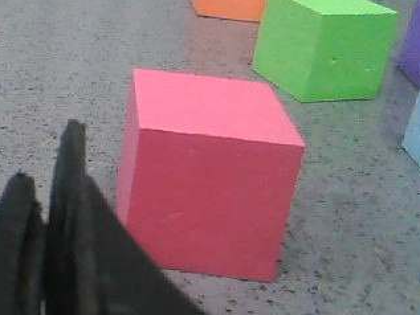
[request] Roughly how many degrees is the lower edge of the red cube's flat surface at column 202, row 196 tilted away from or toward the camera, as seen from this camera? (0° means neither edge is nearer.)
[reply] 30° away from the camera
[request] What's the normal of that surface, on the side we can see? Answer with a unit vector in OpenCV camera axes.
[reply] x=0.13, y=0.45, z=-0.88
